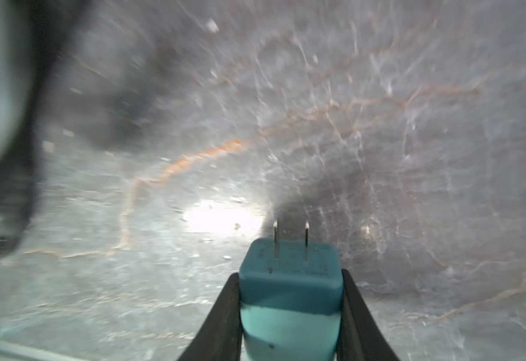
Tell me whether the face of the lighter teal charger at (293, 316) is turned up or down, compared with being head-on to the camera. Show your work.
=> Normal (right, down, forward): x=-0.18, y=0.16, z=-0.97
Result: down
